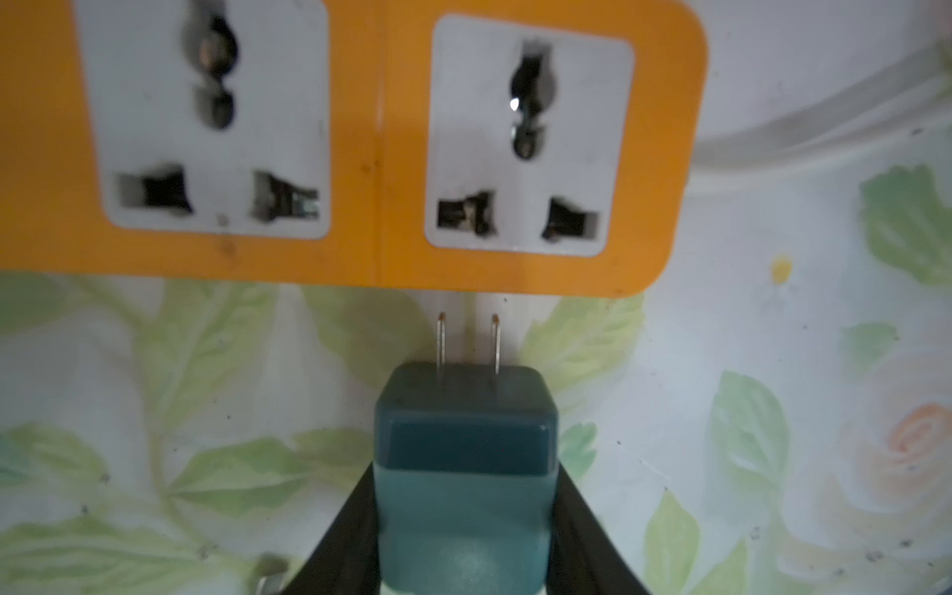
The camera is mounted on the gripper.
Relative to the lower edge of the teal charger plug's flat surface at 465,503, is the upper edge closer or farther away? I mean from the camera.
closer

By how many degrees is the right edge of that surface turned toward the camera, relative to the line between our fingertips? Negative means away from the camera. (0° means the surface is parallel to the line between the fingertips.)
0

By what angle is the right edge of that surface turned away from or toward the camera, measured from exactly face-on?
0°

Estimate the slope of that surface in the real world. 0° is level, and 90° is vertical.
9°

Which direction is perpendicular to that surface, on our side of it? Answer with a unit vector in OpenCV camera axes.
x=0.02, y=0.15, z=-0.99

